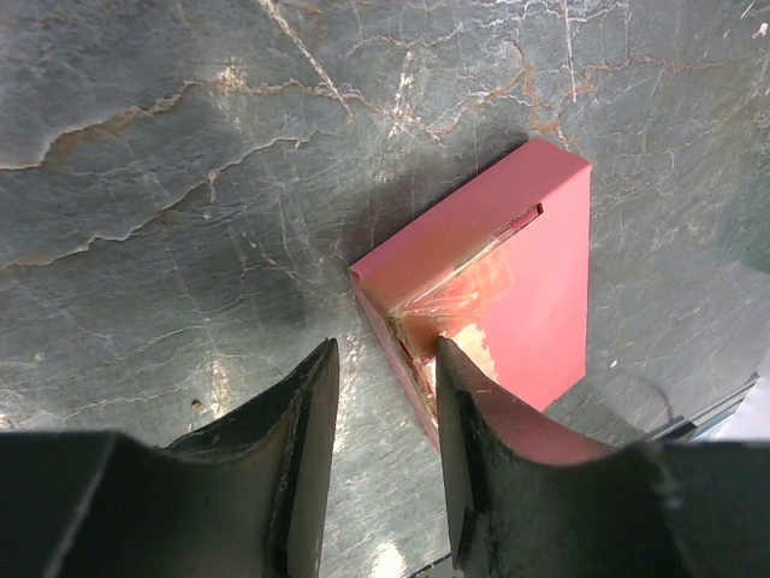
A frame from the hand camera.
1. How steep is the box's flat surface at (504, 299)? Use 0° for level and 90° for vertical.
0°
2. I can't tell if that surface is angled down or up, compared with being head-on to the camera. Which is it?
down
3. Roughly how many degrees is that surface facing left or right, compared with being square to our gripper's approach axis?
right by 33°
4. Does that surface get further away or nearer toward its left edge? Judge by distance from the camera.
nearer
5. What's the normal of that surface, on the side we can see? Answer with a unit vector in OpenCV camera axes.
(0.52, 0.50, -0.69)
